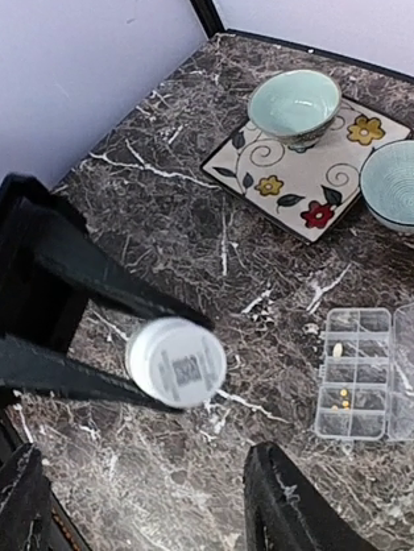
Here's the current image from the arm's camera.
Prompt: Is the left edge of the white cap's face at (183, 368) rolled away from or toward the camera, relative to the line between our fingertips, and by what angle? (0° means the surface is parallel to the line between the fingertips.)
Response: 9 degrees toward

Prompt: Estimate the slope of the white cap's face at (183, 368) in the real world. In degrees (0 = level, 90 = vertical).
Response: 44 degrees

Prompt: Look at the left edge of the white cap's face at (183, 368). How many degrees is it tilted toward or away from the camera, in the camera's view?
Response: 13 degrees toward

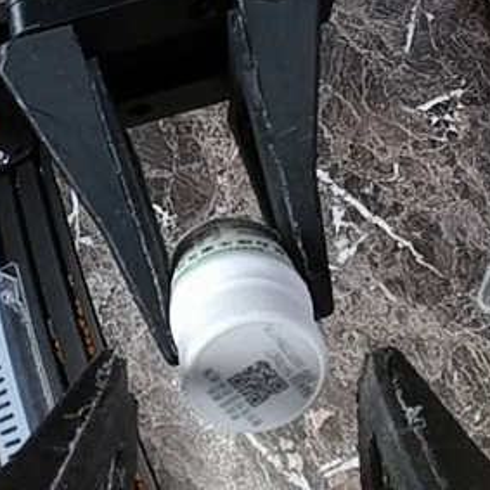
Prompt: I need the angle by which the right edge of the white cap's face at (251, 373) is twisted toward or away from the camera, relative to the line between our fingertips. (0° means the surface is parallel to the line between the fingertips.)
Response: 5 degrees away

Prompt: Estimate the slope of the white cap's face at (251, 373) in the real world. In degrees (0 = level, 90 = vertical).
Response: 47 degrees

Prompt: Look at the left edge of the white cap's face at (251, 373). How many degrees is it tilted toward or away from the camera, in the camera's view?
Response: 7 degrees toward

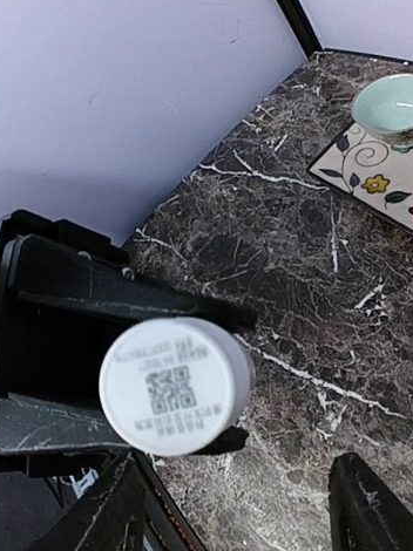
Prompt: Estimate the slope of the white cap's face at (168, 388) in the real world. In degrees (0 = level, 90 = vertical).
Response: 36 degrees

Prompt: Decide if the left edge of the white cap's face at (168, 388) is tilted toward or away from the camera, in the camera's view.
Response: Away

